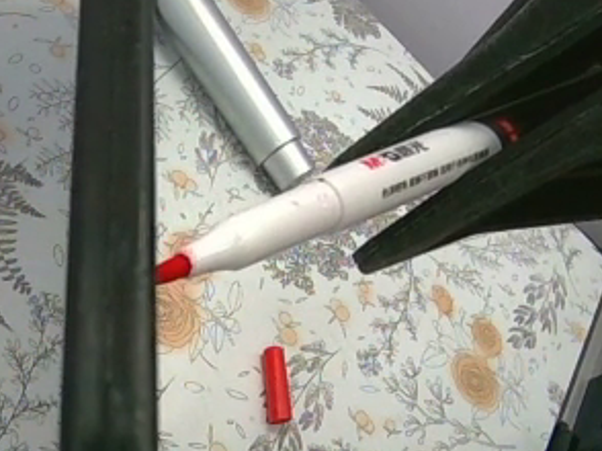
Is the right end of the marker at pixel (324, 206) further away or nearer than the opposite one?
Further away.

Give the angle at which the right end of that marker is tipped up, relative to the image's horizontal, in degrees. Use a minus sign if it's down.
23

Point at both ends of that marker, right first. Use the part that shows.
(513, 125) and (155, 278)

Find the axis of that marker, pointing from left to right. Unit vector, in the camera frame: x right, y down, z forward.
[0.71, -0.30, 0.64]

